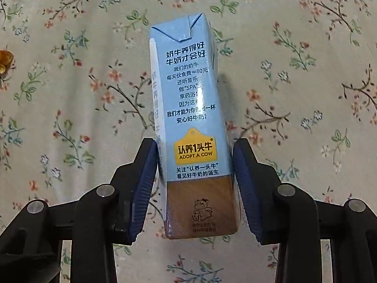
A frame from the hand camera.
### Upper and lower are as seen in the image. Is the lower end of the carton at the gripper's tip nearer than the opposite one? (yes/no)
Yes.

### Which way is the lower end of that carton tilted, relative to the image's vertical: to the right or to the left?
Right.

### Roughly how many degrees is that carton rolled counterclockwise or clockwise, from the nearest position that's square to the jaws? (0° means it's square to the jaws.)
10 degrees CCW.

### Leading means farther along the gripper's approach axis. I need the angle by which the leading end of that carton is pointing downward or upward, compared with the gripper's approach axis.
54 degrees up.

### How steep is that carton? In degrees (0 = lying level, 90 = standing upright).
5 degrees.

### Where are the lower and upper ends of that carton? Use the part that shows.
x=207, y=238 and x=175, y=15

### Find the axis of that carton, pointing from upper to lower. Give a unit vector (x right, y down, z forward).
[0.14, 0.98, -0.13]

